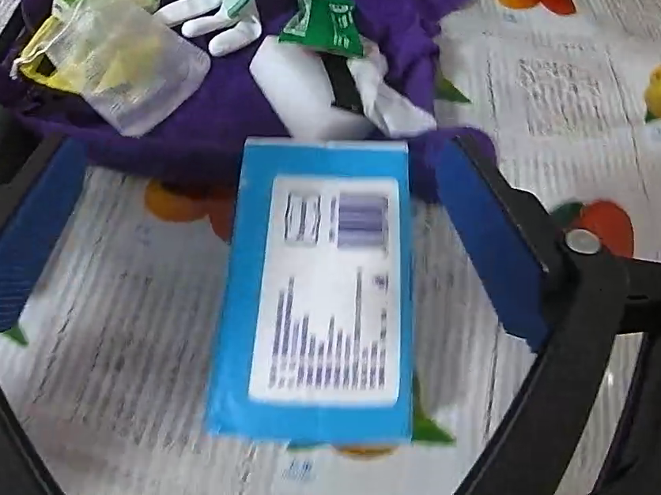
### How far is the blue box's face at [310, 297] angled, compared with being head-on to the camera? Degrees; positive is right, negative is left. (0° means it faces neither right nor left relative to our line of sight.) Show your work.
Normal (right, down, forward): [0.06, -0.30, -0.95]
Result: 2

